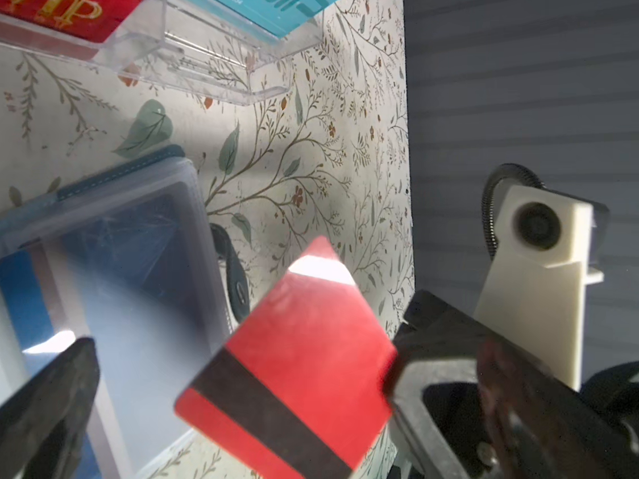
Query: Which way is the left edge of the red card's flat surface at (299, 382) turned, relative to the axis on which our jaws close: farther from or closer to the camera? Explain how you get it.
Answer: Normal (right, down, forward): [0.59, 0.25, -0.77]
Line between the fingertips: [1.00, -0.02, 0.10]
Result: Closer
